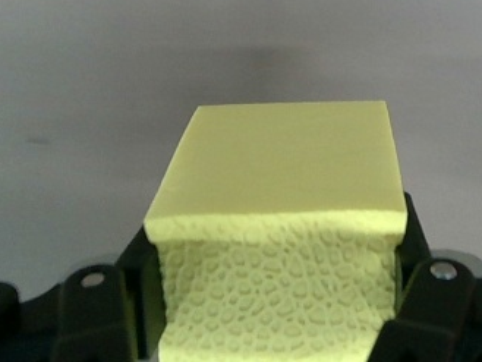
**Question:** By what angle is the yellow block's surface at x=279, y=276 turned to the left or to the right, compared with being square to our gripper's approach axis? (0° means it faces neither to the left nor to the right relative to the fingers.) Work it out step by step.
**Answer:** Normal (right, down, forward): [-0.12, 0.35, -0.93]
Fingers: [0.12, -0.39, 0.91]
Result: 0°

